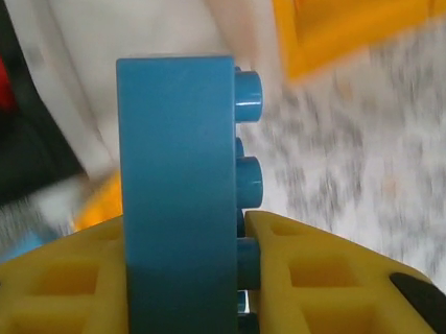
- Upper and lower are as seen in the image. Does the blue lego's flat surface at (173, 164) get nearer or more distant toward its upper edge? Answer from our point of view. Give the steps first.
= Normal (right, down, forward): x=0.16, y=0.28, z=-0.95
Result: nearer
